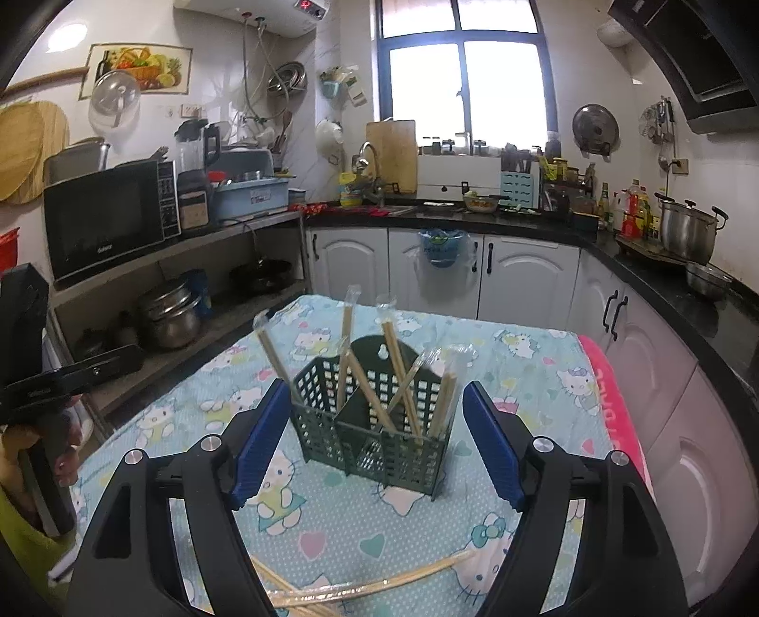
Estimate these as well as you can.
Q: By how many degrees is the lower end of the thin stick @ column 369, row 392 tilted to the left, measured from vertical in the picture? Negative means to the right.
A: -29
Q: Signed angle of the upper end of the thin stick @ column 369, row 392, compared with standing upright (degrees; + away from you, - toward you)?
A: 11
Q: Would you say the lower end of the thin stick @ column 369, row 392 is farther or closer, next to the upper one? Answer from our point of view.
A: Farther
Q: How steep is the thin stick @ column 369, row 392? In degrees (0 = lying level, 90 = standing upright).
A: 66 deg
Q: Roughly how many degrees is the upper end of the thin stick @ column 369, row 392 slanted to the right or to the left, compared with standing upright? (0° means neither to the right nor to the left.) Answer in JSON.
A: {"direction": "left", "degrees": 22}
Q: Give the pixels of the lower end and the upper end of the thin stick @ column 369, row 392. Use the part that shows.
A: column 392, row 434 and column 346, row 351
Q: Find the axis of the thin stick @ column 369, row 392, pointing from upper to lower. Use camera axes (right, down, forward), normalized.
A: [0.41, 0.88, 0.24]
